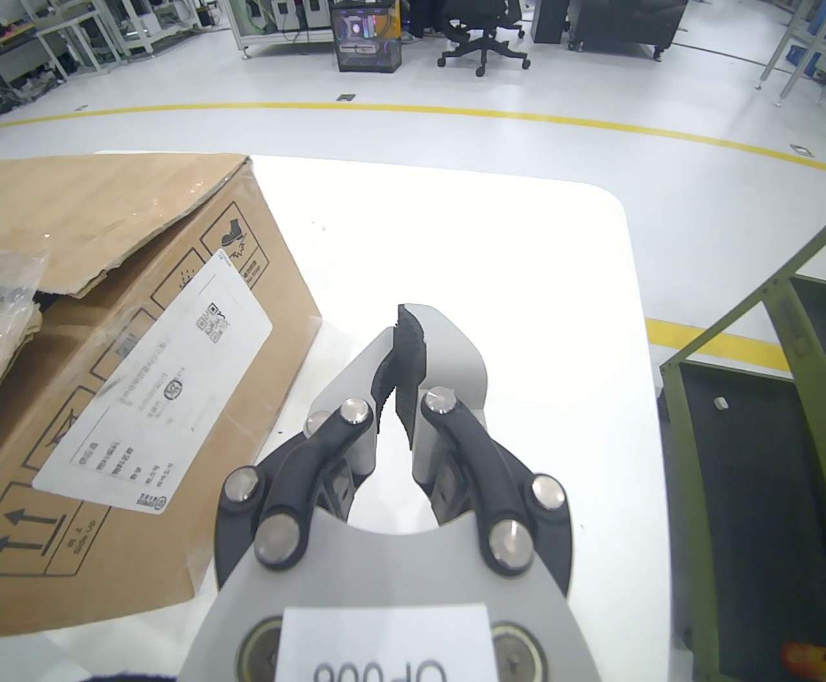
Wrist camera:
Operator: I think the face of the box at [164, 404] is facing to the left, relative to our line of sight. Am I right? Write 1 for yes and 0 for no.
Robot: 0
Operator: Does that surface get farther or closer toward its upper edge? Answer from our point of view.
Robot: closer
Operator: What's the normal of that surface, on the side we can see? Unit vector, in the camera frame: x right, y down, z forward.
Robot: (0.97, 0.17, -0.16)
